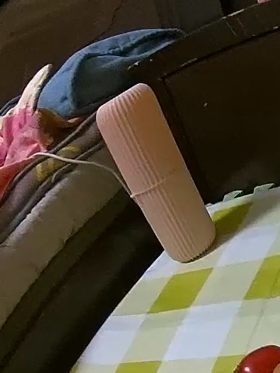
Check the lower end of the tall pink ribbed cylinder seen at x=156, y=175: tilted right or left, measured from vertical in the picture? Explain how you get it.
Ends: lower x=197, y=257; upper x=120, y=93
Result: right
